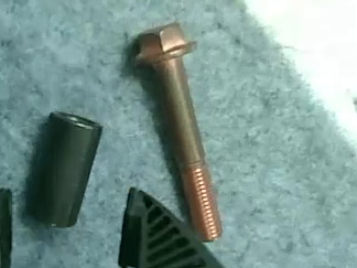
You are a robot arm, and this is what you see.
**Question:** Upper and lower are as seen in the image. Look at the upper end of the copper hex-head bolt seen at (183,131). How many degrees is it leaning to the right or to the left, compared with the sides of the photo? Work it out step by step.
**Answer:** Ends: upper (158,26); lower (210,241)
Result: 14° to the left.

